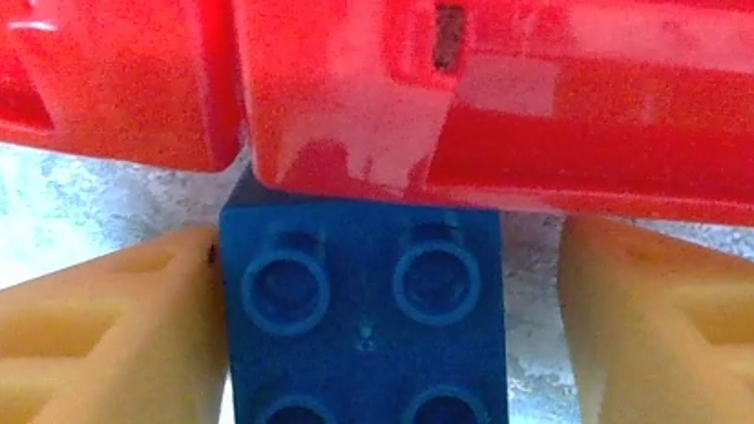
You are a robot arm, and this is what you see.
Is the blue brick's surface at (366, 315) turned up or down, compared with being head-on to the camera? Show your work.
Normal (right, down, forward): (-0.01, 0.26, -0.97)
Result: Down.

